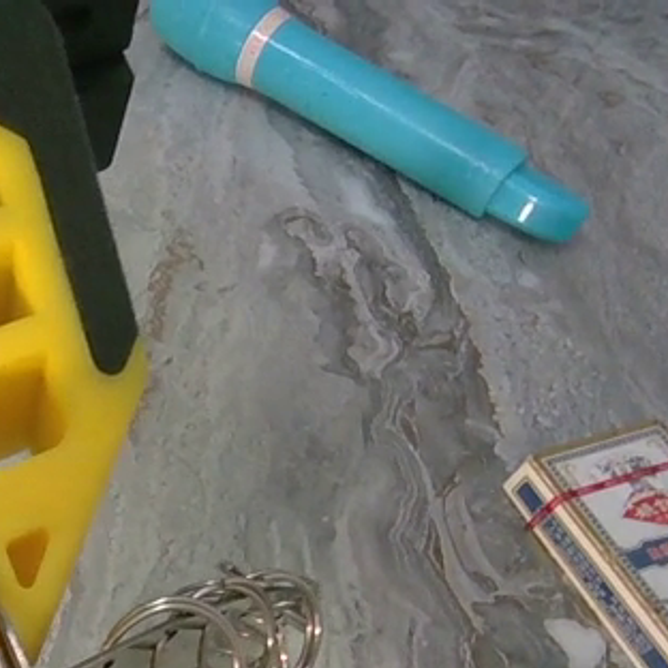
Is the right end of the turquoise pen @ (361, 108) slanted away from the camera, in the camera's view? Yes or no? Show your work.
Ends: right (584, 222); left (152, 2)
Axis, left to right (right, down, forward): (0.82, 0.55, -0.16)
Result: no
